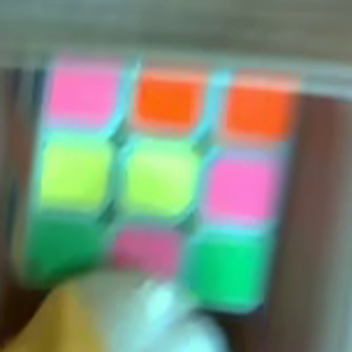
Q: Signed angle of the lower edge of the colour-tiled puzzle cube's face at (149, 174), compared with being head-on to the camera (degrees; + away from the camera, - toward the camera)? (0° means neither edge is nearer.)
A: 15
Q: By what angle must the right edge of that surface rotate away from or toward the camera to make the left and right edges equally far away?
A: Turn it 13° toward the camera.
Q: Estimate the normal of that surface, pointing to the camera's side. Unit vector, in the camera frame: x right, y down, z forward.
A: [0.25, 0.26, -0.93]
